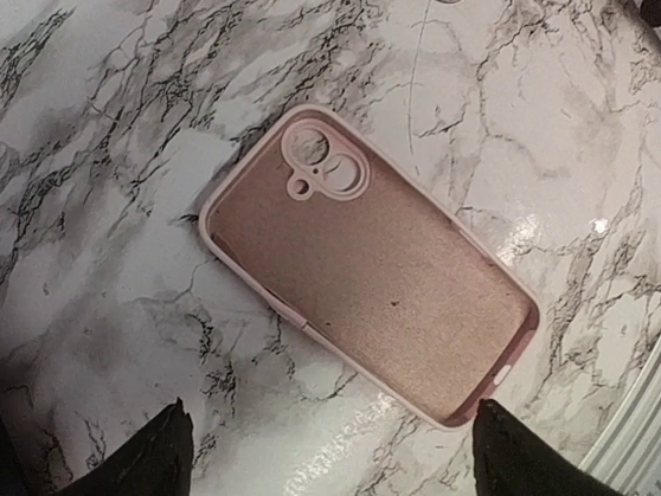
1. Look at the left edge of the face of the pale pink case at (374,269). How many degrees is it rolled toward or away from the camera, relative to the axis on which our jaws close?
toward by 8 degrees
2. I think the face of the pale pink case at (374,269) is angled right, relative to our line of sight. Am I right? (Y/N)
Y
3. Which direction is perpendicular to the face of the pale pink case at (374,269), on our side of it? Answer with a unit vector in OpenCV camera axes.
x=0.13, y=-0.03, z=-0.99
